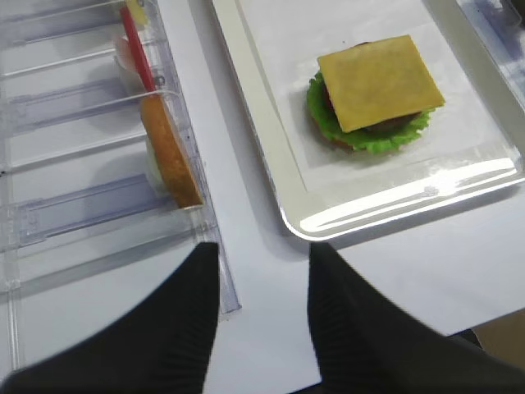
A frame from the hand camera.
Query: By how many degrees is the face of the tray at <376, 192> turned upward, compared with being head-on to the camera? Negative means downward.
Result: 21
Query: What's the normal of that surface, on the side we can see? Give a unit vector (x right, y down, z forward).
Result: (0.02, -0.33, -0.94)
